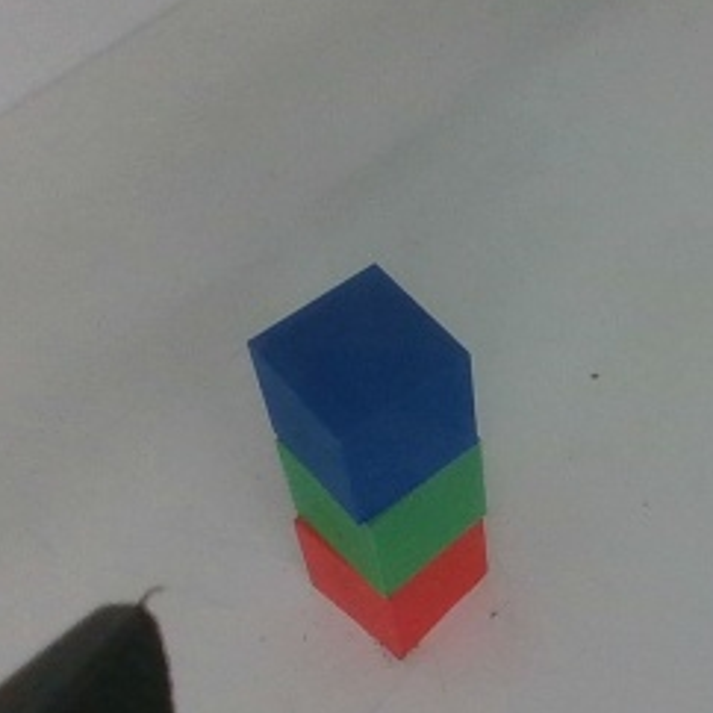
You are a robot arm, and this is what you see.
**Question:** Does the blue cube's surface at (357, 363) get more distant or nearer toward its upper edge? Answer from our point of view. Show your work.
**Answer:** Normal (right, down, forward): (-0.13, -0.55, -0.82)
Result: More distant

